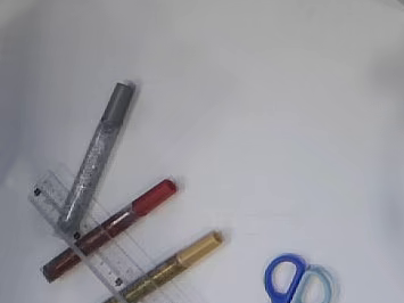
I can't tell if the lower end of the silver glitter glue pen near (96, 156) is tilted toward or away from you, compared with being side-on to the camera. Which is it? away
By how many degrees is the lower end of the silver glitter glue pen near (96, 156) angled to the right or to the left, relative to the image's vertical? left by 23 degrees
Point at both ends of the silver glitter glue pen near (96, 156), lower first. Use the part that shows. (63, 233) and (129, 82)
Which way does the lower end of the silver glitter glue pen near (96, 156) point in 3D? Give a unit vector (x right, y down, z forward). x=-0.40, y=0.91, z=0.10
